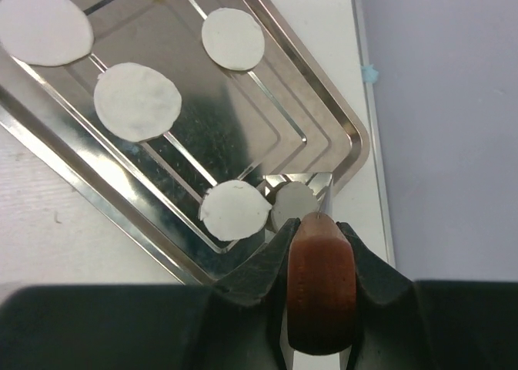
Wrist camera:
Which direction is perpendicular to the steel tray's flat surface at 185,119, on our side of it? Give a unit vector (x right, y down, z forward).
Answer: x=0.25, y=-0.01, z=-0.97
